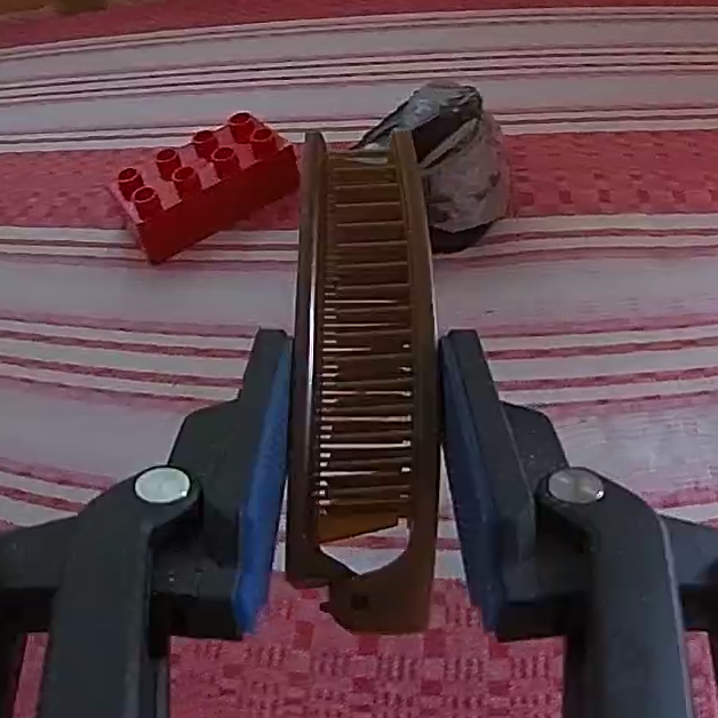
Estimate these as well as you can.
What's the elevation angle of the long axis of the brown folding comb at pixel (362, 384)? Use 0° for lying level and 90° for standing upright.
11 degrees

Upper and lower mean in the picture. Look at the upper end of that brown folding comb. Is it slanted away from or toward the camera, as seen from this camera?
Away

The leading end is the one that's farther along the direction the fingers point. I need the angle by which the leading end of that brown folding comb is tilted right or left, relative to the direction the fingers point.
Right by 1 degree

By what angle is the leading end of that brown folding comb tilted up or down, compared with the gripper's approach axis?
Up by 33 degrees

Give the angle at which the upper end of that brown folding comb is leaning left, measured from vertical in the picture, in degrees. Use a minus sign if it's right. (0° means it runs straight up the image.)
-1

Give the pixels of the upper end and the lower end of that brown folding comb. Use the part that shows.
(366, 132) and (358, 632)

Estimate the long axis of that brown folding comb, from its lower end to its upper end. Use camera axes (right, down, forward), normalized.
x=0.02, y=-0.89, z=0.45

